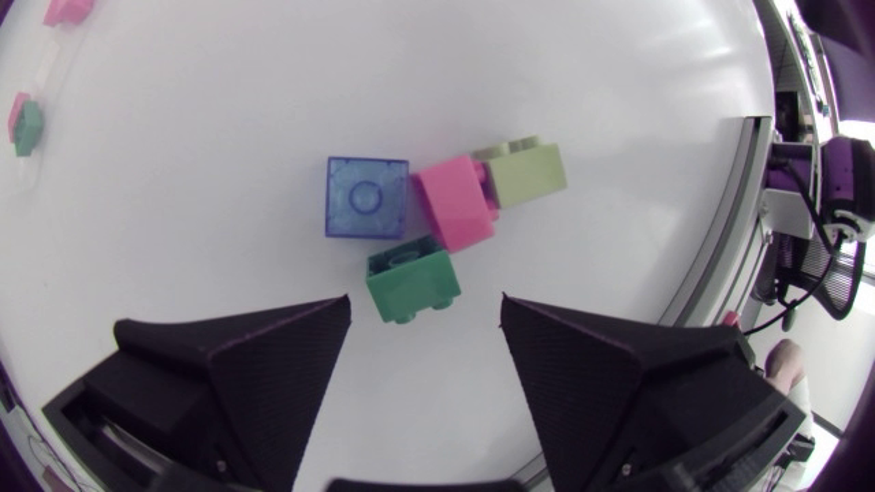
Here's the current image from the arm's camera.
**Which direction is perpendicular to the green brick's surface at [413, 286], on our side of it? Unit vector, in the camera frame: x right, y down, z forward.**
[0.19, 0.21, -0.96]

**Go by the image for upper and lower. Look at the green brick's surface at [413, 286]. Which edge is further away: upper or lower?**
lower

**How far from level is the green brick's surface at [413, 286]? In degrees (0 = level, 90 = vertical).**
1 degree

